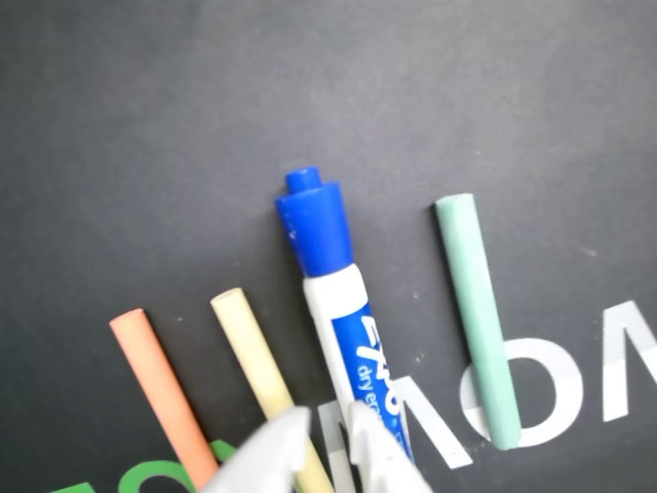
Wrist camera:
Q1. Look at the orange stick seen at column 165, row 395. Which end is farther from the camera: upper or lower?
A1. The lower end.

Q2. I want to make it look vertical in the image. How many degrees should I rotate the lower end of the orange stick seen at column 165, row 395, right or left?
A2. Turn it 26° left.

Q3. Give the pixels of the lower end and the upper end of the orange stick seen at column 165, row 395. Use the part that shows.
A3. column 207, row 482 and column 125, row 313

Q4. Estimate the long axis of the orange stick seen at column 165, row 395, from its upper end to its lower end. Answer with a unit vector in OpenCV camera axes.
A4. (0.32, 0.93, 0.18)

